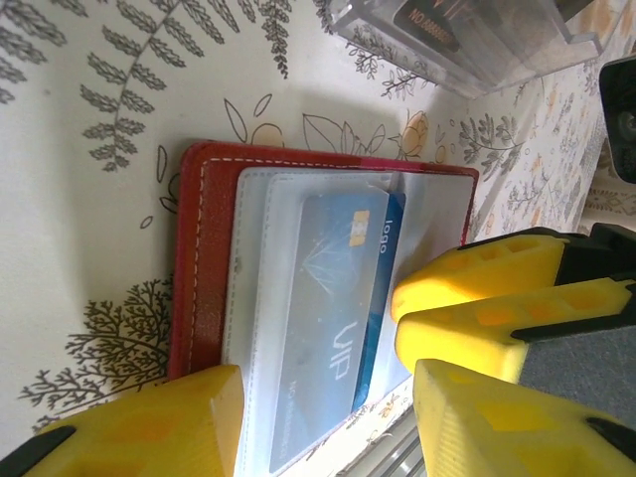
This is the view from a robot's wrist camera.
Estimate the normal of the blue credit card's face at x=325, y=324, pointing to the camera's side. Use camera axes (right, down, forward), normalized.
[0.74, 0.26, -0.62]
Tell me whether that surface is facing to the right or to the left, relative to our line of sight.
right
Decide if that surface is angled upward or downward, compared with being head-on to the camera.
down
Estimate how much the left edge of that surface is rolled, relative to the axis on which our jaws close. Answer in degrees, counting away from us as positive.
-48
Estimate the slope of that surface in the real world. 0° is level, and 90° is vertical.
0 degrees
